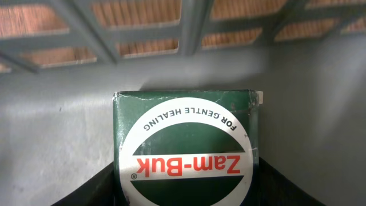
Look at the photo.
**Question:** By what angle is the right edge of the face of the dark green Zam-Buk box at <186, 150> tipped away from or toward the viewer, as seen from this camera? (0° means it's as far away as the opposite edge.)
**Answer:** 5 degrees away

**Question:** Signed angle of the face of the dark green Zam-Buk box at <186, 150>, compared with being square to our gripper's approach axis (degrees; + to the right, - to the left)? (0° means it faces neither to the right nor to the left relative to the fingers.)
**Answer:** 5

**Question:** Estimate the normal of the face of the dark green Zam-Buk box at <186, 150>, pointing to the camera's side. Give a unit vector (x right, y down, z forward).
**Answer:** [0.07, -0.02, -1.00]

